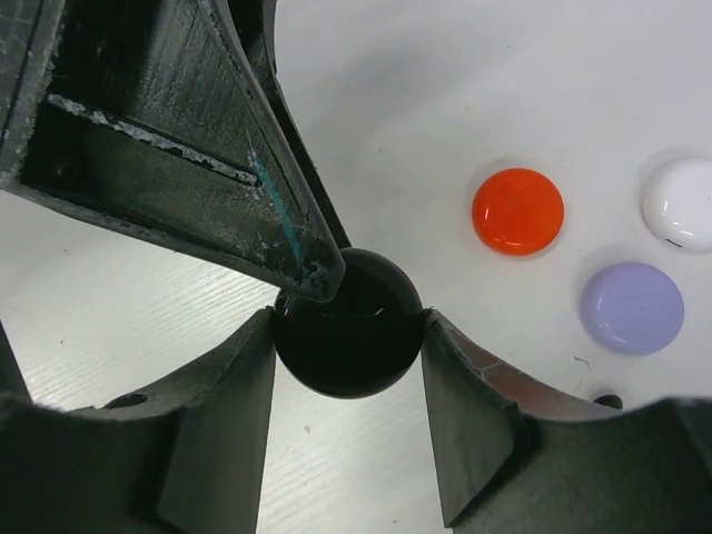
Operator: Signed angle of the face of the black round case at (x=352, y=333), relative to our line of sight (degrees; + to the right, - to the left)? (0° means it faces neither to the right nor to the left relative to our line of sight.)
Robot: 1
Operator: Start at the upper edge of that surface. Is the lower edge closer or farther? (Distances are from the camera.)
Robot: Farther
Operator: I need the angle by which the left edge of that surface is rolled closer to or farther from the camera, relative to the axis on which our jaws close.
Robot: 1 deg closer to the camera
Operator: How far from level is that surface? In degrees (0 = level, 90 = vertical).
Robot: 13 deg
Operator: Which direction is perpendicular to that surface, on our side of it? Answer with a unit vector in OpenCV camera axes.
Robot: [0.02, 0.08, -1.00]
